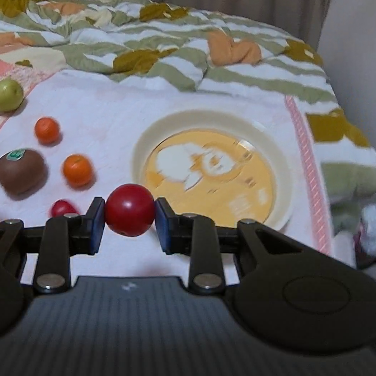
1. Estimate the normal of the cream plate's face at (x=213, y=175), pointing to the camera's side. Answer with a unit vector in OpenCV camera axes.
[0.14, -0.53, -0.84]
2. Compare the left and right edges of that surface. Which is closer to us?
left
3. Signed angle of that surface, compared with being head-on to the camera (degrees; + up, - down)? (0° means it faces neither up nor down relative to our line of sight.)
35
